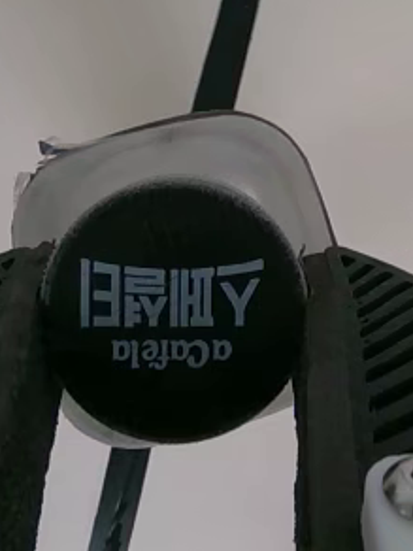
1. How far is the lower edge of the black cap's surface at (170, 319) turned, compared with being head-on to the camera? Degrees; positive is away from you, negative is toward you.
12
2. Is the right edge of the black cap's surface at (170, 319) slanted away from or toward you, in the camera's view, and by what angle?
4 degrees toward me.
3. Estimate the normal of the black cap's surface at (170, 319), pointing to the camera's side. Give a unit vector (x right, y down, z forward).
x=-0.03, y=0.15, z=-0.99
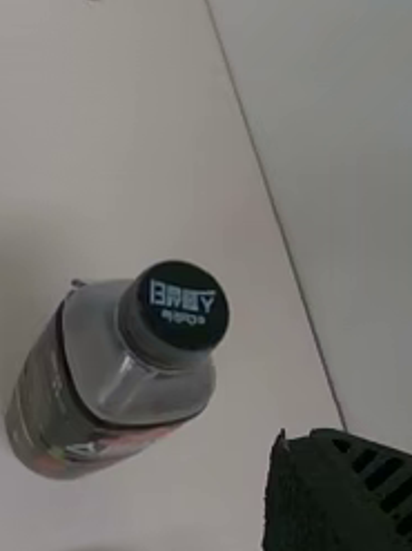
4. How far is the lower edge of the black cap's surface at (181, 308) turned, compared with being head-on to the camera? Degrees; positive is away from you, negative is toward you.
-26
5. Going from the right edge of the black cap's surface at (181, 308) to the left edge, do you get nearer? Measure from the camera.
Yep.
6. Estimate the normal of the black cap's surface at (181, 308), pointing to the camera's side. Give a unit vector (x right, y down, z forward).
x=0.43, y=-0.43, z=-0.79
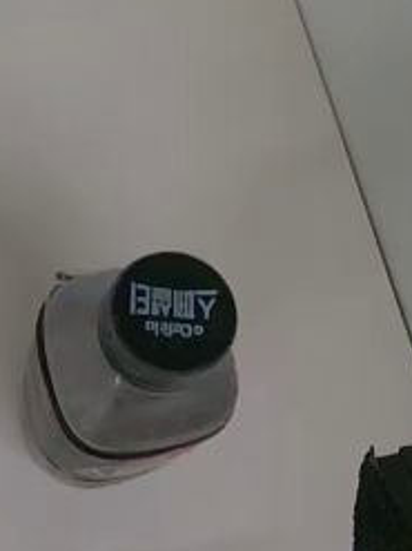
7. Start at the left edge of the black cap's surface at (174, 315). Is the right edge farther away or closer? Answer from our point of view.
Farther away.
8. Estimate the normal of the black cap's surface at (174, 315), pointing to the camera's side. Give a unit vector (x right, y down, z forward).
x=0.28, y=-0.37, z=-0.89
